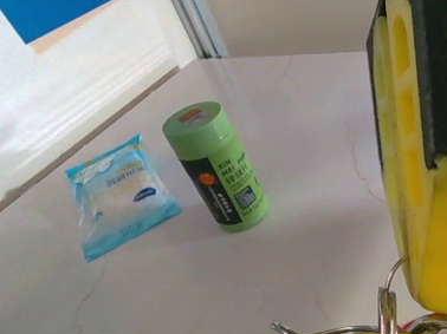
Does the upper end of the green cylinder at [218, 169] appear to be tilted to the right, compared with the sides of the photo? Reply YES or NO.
NO

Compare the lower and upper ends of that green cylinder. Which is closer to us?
Upper

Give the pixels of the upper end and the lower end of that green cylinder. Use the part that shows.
[184, 108] and [250, 227]

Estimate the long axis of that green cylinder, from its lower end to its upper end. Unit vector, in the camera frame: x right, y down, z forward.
(-0.40, -0.79, -0.47)

